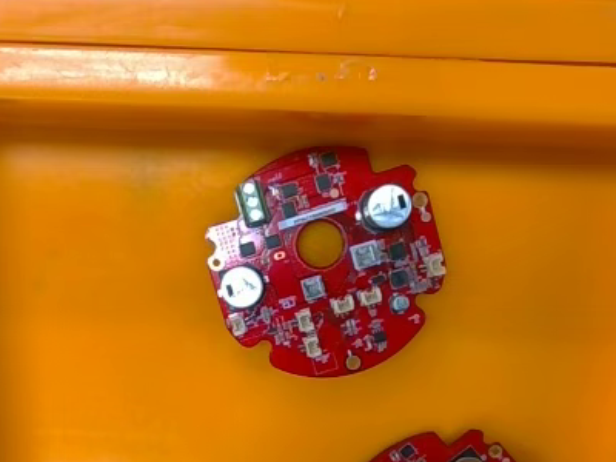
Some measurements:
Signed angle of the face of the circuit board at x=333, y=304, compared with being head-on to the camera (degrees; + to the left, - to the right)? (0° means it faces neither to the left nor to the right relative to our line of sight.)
-6
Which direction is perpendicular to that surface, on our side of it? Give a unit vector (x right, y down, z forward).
[0.06, -0.07, -1.00]
